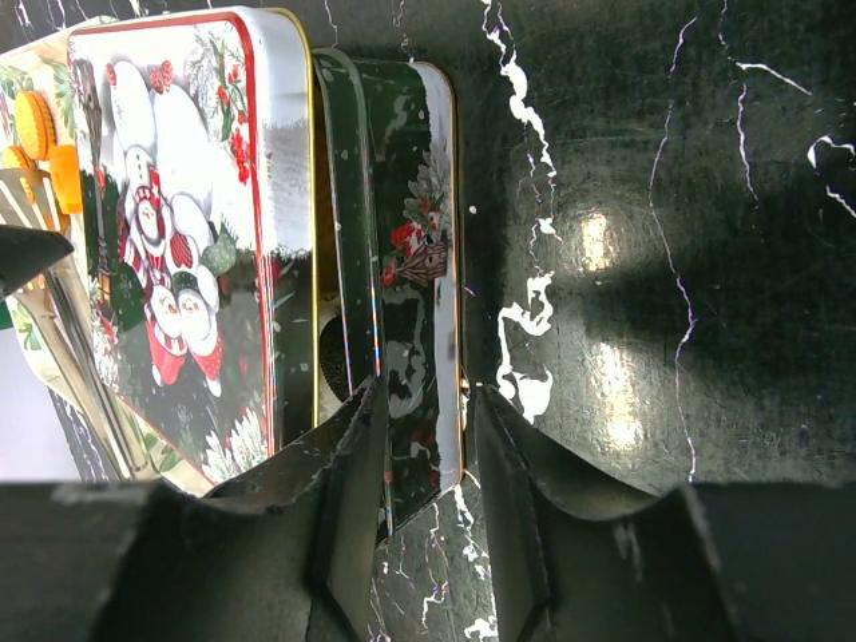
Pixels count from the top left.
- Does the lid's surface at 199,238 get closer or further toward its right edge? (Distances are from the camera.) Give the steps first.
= Normal (right, down, forward): (-0.68, 0.21, -0.70)
Result: closer
